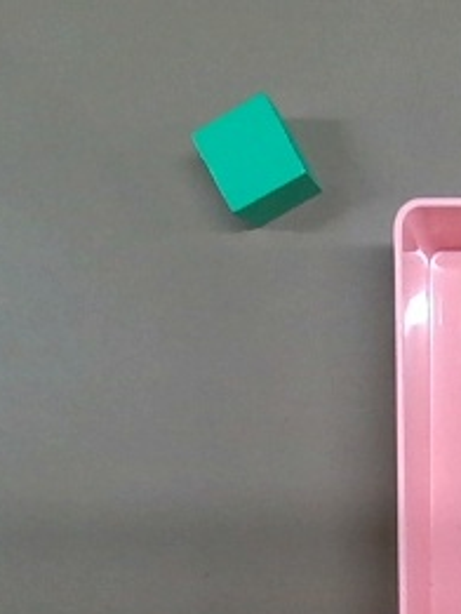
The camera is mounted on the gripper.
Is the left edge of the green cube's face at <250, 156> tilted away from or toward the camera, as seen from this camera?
away
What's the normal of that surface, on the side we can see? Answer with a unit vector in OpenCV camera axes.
x=-0.28, y=-0.05, z=-0.96
